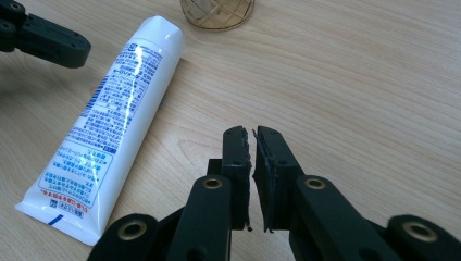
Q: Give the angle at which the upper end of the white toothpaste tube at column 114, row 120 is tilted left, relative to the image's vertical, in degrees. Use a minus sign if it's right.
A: -30
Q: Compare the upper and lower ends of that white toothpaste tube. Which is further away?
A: The upper end.
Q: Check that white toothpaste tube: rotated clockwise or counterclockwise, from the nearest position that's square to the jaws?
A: Clockwise.
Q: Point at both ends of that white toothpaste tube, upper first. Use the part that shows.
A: column 170, row 22 and column 49, row 235
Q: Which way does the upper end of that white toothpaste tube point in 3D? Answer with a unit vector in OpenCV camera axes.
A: [0.35, -0.89, 0.30]
